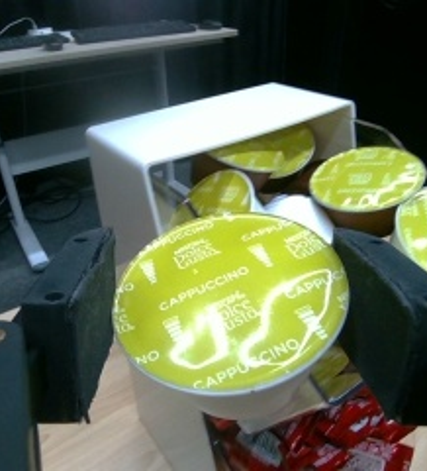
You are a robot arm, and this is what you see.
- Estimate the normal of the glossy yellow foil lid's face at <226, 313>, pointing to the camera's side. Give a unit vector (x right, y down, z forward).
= [-0.16, -0.70, -0.70]
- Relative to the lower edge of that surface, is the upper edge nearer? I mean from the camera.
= no
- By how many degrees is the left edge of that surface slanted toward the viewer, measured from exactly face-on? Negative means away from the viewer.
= -9
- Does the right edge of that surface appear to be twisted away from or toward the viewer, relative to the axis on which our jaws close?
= toward
